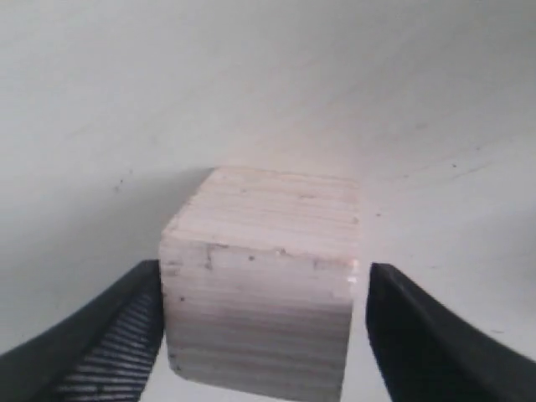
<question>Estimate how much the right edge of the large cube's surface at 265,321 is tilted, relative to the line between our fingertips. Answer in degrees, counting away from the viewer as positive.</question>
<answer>-11</answer>
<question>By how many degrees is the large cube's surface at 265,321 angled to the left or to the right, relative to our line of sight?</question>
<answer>14 degrees to the left</answer>
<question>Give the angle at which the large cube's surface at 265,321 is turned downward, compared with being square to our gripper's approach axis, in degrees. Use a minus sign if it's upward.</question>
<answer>3</answer>
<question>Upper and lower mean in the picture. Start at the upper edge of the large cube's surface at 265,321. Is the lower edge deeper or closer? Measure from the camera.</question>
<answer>deeper</answer>
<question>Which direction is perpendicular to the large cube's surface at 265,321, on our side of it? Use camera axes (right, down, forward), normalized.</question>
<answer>x=-0.18, y=0.44, z=-0.88</answer>
